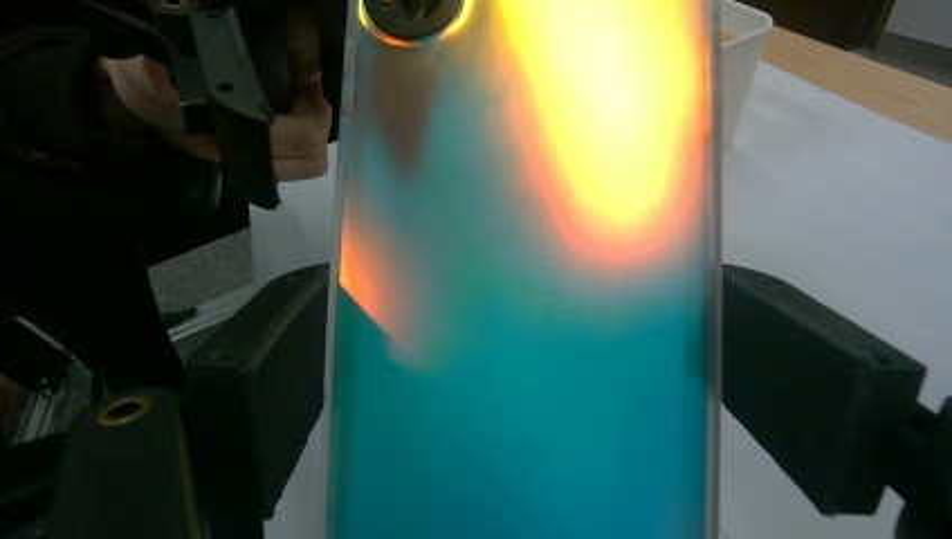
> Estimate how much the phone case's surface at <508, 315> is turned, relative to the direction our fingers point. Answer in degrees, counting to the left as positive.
1
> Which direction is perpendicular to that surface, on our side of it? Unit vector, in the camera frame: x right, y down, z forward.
[-0.02, -0.03, -1.00]
